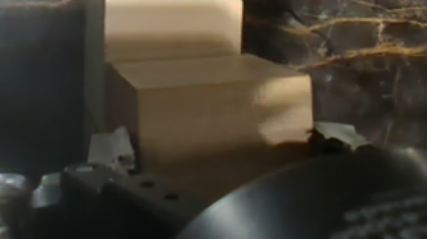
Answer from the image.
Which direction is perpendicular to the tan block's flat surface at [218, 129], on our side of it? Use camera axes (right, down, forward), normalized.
[0.33, 0.14, -0.94]
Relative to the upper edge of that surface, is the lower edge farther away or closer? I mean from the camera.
Farther away.
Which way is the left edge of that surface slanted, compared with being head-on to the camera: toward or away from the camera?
Toward.
